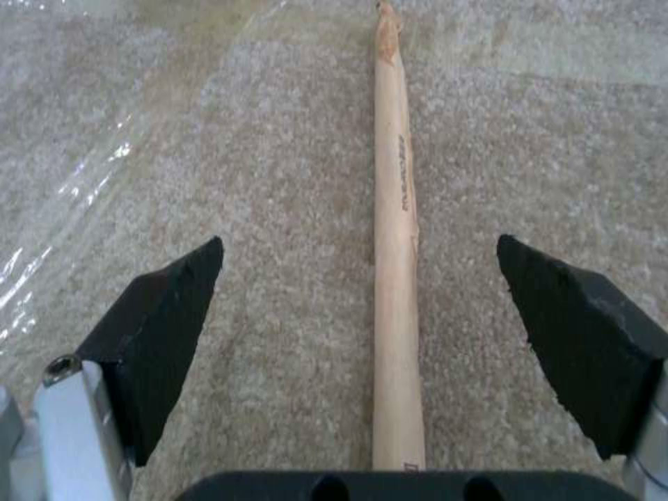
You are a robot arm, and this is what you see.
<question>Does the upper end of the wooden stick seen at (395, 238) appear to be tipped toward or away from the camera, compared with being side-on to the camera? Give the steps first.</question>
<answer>Ends: upper (390, 0); lower (399, 471)
Axis, lower to upper (right, down, forward): [0.08, -0.82, 0.56]
Result: away</answer>
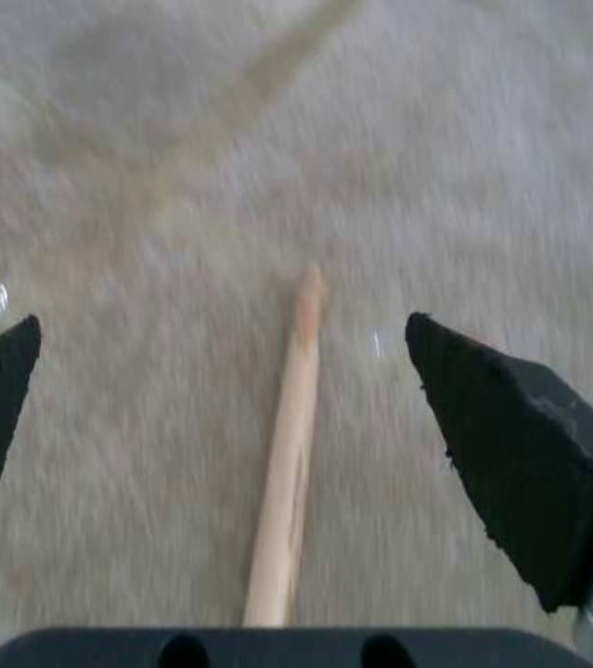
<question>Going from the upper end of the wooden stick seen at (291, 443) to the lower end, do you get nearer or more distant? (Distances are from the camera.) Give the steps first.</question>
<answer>Ends: lower (267, 634); upper (313, 265)
Axis, upper to lower (right, down, forward): [-0.12, 0.68, -0.72]
Result: nearer</answer>
